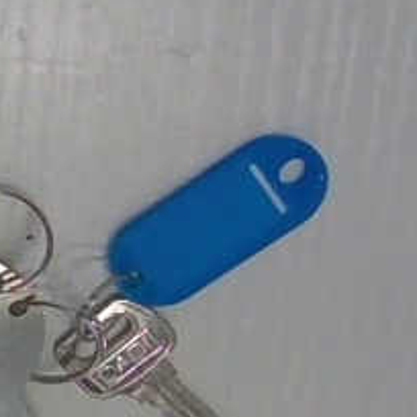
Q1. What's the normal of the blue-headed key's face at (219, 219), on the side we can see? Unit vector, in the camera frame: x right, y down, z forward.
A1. (0.39, 0.28, -0.88)

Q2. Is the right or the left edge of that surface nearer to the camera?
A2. the left edge

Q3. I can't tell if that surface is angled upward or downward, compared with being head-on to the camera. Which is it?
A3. downward

